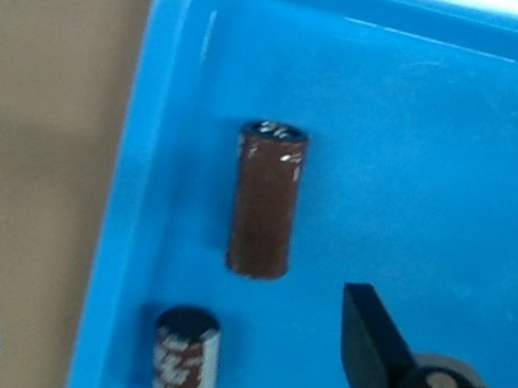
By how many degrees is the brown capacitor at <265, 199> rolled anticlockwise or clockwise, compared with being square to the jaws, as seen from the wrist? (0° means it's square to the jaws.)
clockwise by 8 degrees

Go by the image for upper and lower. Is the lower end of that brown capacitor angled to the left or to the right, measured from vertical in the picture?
left

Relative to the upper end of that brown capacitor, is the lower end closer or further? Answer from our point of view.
further

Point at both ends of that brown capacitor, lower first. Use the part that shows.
<253, 279> and <276, 121>

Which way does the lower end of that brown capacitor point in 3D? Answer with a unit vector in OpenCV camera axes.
(-0.14, 0.94, 0.31)

